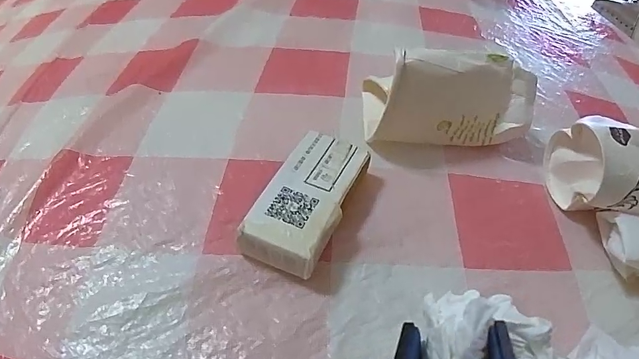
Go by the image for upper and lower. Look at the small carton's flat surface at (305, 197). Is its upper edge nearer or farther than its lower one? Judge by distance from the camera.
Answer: farther
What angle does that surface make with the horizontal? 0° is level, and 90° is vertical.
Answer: 4 degrees
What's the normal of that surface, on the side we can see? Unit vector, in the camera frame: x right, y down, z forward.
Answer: [0.09, -0.70, -0.71]
